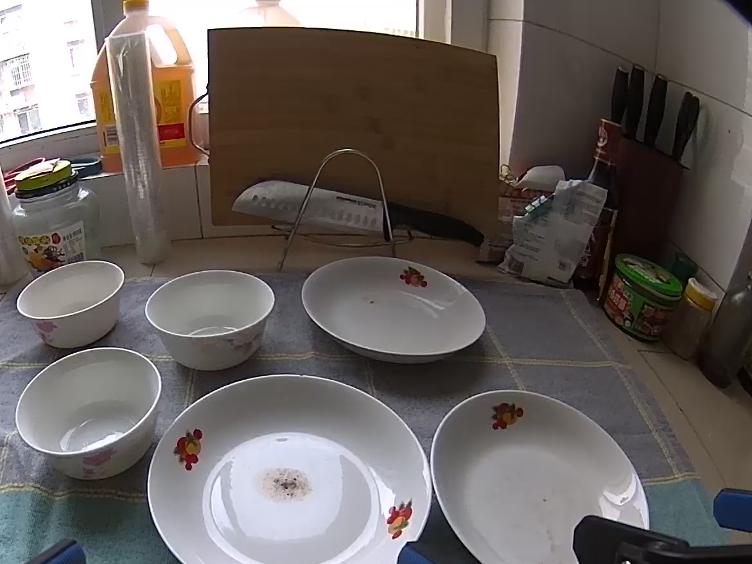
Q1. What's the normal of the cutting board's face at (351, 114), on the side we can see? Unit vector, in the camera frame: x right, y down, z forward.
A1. (0.22, 0.18, -0.96)

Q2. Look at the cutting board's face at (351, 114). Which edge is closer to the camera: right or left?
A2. The left edge.

